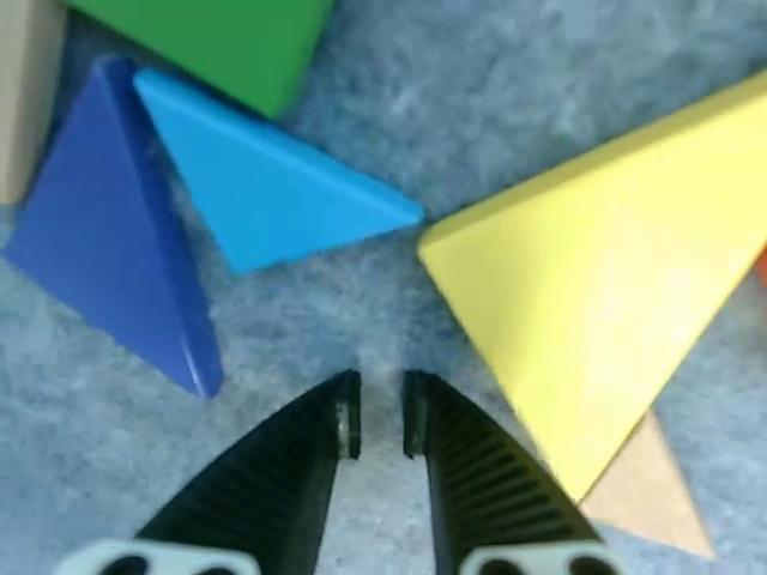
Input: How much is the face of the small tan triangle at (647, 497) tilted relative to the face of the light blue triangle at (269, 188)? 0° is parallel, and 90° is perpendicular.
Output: 3°
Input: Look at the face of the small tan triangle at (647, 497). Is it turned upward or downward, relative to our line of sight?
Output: down
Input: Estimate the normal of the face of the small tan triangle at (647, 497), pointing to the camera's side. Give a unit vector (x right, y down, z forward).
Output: [-0.16, 0.53, -0.83]
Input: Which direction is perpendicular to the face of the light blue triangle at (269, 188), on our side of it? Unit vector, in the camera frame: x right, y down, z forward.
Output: [-0.17, 0.57, -0.80]
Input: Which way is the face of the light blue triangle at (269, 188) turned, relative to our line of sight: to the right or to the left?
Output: left
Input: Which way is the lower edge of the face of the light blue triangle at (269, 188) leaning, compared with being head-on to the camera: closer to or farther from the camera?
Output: farther
